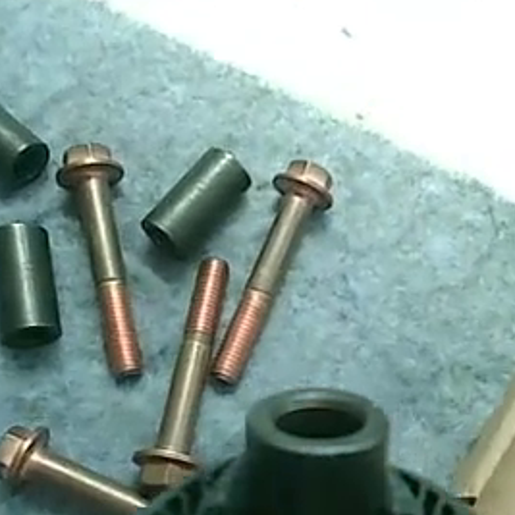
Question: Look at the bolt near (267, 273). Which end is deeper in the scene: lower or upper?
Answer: Upper

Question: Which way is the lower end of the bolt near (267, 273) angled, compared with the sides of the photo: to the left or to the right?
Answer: Left

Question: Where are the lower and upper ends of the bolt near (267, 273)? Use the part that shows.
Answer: (221, 384) and (314, 162)

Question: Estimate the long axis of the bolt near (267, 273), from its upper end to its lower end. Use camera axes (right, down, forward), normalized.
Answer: (-0.38, 0.88, -0.27)

